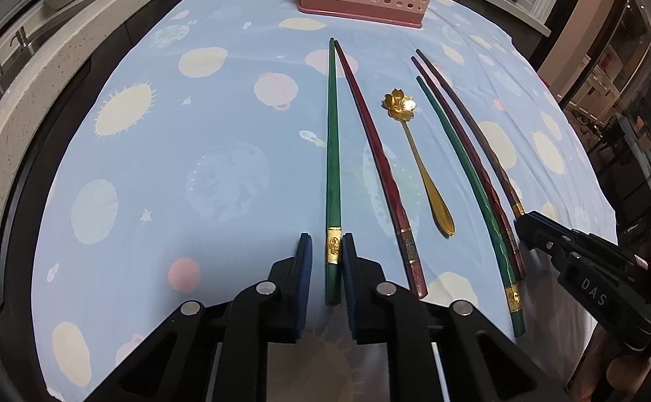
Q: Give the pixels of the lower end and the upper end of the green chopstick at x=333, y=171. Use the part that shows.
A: x=333, y=305 and x=332, y=38
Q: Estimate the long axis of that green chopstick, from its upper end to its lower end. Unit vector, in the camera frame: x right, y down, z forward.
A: x=-0.01, y=0.90, z=-0.43
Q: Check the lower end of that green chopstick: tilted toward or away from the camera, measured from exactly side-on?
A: toward
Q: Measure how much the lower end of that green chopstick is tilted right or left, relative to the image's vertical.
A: 0°
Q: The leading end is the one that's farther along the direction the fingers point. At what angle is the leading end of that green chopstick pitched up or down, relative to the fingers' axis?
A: 43° up
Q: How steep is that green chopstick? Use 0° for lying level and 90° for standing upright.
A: 0°
